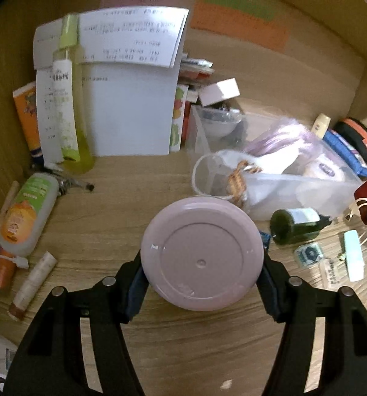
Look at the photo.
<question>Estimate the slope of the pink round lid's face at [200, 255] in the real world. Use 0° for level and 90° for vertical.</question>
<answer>46 deg.</answer>
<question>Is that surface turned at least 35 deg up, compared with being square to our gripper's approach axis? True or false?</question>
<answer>False.</answer>
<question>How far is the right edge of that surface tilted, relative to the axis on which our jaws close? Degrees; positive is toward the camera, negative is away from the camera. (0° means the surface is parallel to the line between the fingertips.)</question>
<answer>3</answer>
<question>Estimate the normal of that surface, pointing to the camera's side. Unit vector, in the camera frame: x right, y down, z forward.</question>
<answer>x=-0.15, y=-0.01, z=-0.99</answer>
